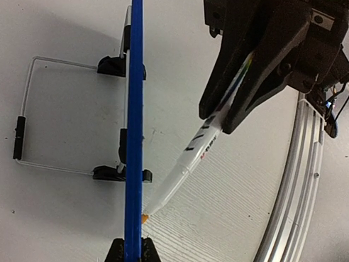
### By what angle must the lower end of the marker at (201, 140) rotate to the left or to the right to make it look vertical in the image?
Turn it right by 33 deg

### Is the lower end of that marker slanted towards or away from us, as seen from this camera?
Towards

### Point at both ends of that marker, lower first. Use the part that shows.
(142, 223) and (254, 54)

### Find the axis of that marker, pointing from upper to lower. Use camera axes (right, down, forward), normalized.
(-0.56, 0.79, -0.25)

